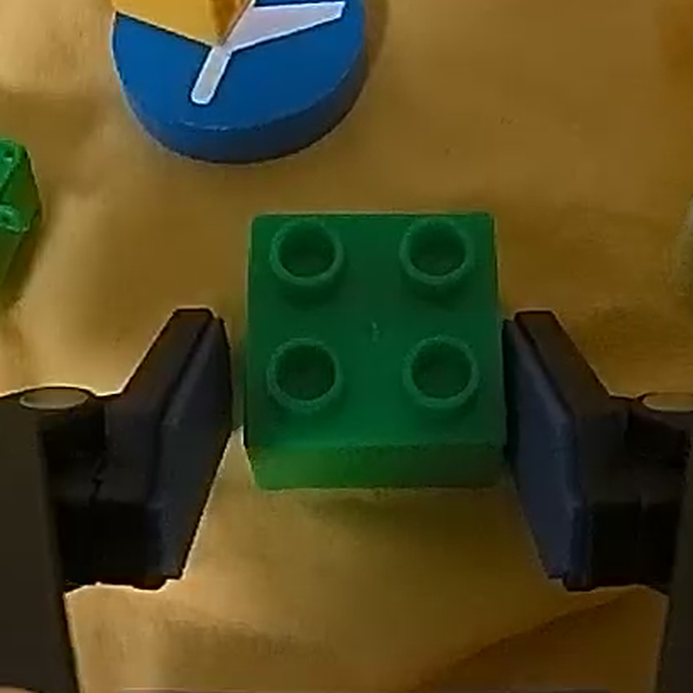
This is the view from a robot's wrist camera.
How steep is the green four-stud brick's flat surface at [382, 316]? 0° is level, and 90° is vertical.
4 degrees.
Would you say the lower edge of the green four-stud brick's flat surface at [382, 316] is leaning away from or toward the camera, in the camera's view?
Toward.
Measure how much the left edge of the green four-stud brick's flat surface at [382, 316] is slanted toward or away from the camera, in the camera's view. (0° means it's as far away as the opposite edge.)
4 degrees away.
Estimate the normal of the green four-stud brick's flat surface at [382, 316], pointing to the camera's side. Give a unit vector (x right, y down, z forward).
[-0.09, -0.37, -0.92]
